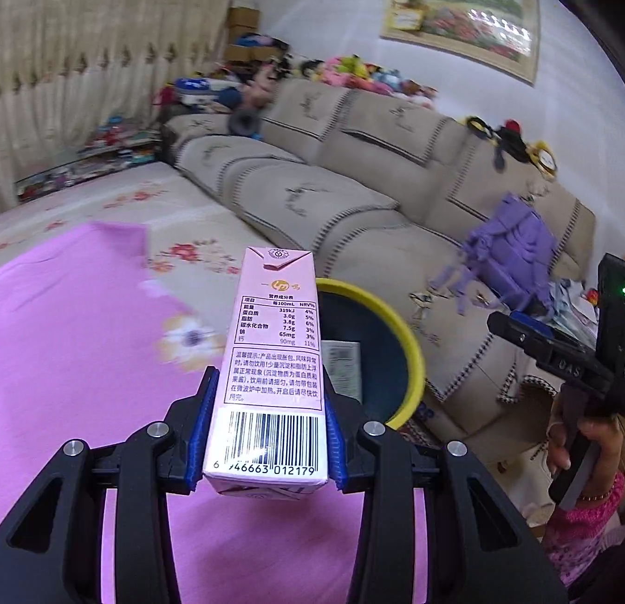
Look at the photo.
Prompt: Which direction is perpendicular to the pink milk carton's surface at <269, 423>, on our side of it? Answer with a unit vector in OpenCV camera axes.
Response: (0.13, -0.84, -0.52)

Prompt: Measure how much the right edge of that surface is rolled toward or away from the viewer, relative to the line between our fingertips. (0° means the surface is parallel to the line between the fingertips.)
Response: 1 degree away from the viewer

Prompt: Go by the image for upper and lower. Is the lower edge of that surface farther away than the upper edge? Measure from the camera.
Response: no

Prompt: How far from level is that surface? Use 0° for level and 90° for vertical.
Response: 15 degrees

